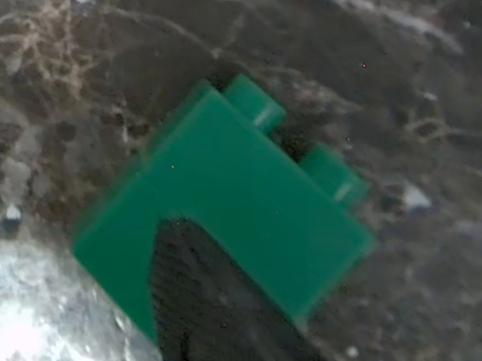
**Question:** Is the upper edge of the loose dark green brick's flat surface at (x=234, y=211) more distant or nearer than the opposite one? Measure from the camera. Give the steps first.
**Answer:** Normal (right, down, forward): x=0.14, y=0.22, z=-0.97
Result: Nearer.

